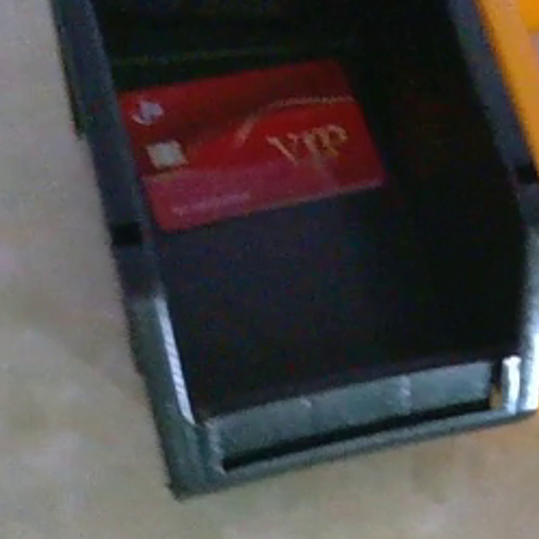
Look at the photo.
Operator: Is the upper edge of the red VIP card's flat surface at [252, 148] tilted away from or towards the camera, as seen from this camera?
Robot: Away.
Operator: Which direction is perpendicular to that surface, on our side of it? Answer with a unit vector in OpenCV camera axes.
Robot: [0.07, -0.45, -0.89]
